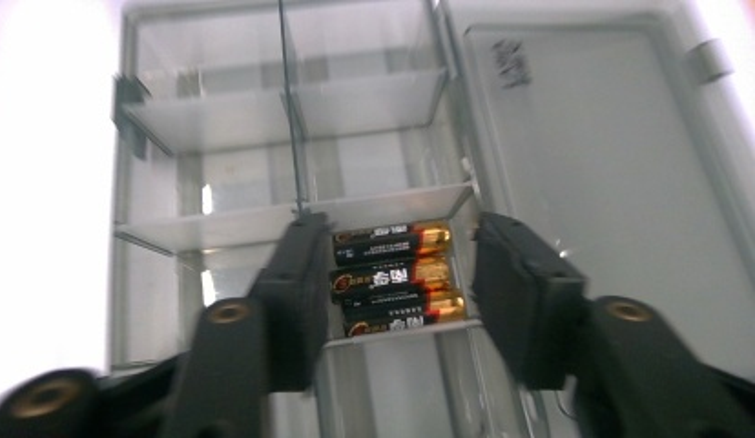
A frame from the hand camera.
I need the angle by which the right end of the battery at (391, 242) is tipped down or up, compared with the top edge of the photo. up by 8°
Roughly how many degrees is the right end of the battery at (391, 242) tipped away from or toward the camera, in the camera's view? away from the camera by 7°
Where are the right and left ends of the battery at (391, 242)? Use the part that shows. (450, 234) and (333, 250)
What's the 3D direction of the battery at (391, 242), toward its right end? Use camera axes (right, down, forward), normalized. (0.99, -0.13, 0.09)
